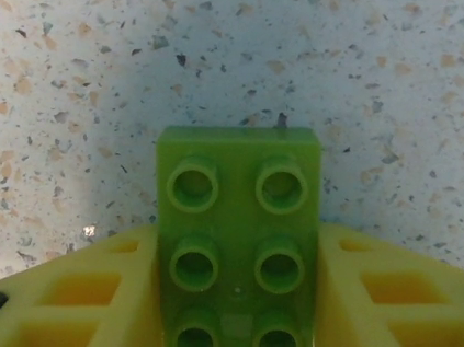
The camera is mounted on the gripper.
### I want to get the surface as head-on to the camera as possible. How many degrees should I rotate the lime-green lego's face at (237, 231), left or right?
0 degrees.

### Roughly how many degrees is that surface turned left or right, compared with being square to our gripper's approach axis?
0 degrees.

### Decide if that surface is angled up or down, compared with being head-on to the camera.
Down.

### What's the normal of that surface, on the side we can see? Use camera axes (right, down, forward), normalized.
(-0.01, 0.33, -0.94)

